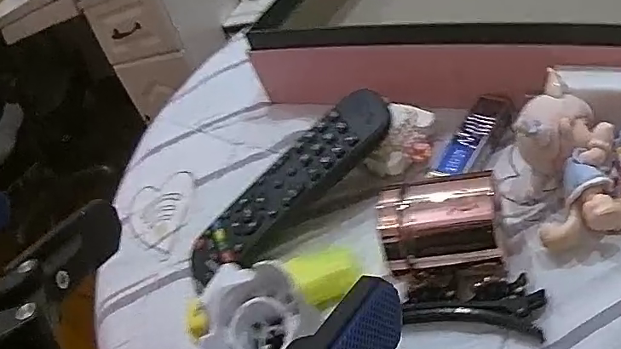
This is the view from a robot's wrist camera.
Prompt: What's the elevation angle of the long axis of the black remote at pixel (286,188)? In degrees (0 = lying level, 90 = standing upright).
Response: 12 degrees

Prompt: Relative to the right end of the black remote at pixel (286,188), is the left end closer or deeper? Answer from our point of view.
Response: deeper

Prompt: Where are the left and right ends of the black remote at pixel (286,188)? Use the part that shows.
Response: (194,281) and (386,101)

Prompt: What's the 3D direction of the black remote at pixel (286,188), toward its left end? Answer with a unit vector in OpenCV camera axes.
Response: x=-0.75, y=0.64, z=0.14

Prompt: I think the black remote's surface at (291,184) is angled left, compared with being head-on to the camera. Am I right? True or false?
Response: true

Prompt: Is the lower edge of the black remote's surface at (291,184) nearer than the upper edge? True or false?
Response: true

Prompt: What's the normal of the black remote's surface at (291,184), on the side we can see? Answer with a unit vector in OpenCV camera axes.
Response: x=-0.56, y=-0.52, z=-0.64

